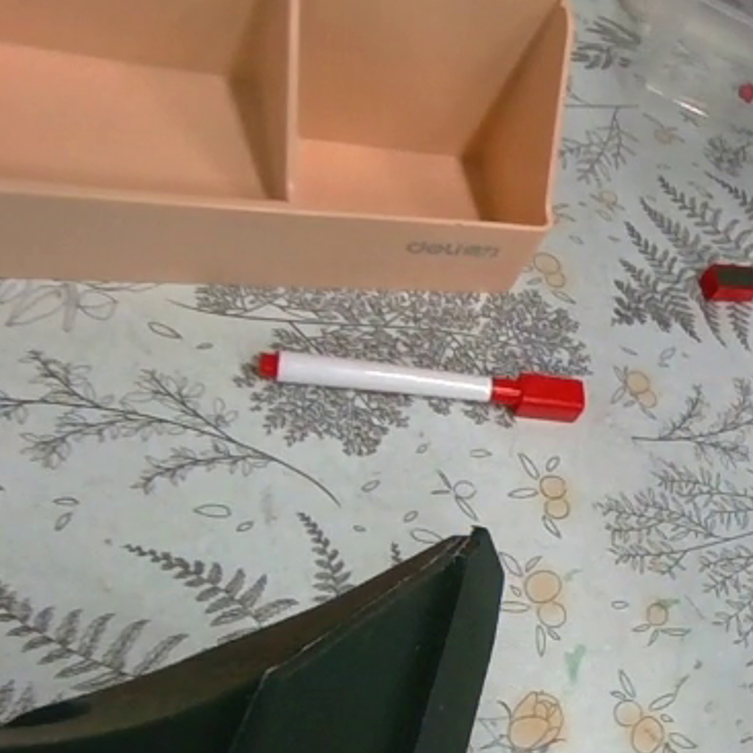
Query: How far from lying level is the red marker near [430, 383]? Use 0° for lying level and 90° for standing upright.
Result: 1 degree
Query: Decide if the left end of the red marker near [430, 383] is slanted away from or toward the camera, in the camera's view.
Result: toward the camera
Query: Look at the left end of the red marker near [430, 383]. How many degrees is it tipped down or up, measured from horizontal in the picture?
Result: 7 degrees up
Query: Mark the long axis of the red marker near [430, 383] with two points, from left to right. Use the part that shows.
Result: [257, 363] and [584, 401]
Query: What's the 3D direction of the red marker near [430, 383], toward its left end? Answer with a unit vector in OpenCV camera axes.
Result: (-0.98, -0.11, -0.15)
